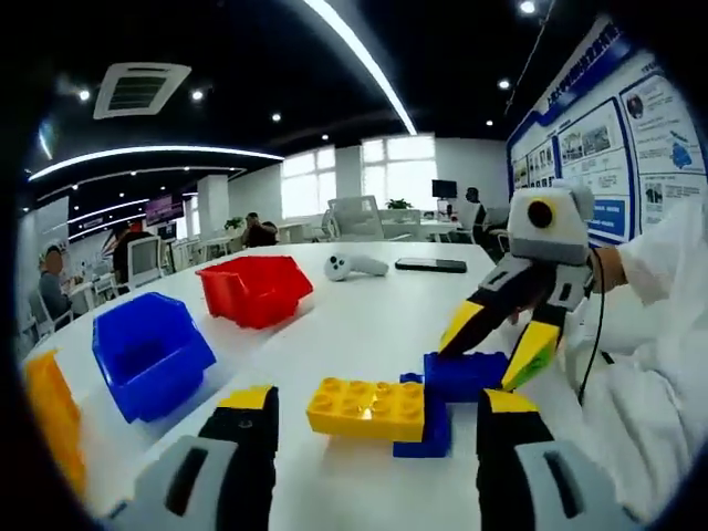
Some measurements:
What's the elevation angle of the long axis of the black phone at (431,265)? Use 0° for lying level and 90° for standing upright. 0 degrees
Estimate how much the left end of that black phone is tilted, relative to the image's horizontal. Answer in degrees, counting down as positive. -3
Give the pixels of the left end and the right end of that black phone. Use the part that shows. (395,263) and (466,267)
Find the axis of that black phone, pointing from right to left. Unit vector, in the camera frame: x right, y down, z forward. x=-0.92, y=-0.04, z=0.38
